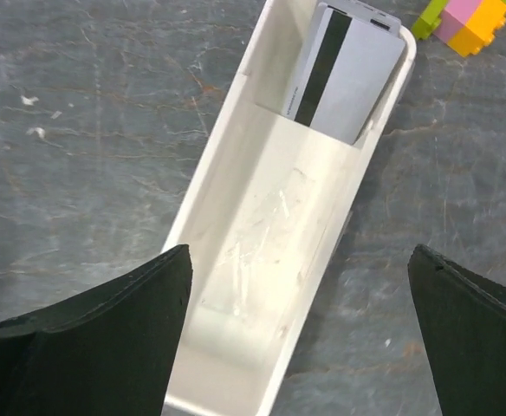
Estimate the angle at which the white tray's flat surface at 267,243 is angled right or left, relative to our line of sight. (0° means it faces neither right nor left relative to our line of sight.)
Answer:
2 deg left
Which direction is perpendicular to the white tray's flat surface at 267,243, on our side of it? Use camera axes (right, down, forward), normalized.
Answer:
[-0.08, 0.00, -1.00]
